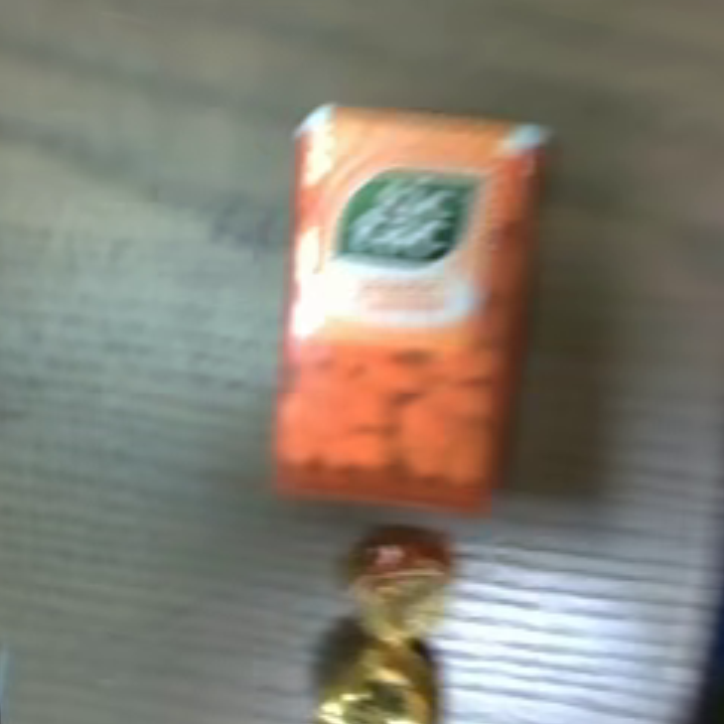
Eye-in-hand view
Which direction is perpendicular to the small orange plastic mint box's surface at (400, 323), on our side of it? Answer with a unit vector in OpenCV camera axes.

(-0.03, 0.12, -0.99)

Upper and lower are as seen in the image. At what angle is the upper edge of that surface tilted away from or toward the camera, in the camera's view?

5 degrees toward

